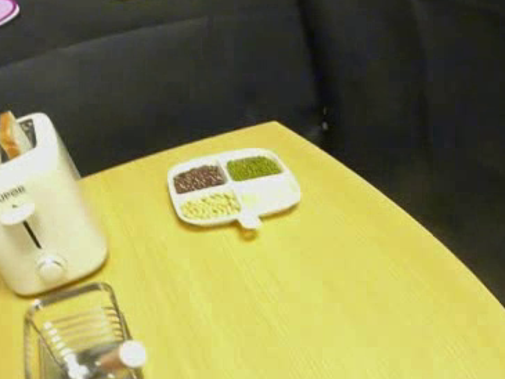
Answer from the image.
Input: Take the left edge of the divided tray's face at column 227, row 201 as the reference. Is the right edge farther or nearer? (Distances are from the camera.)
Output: Nearer
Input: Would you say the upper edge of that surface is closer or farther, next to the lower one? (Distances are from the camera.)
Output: Farther
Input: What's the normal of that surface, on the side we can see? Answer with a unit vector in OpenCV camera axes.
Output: [-0.12, -0.82, -0.55]
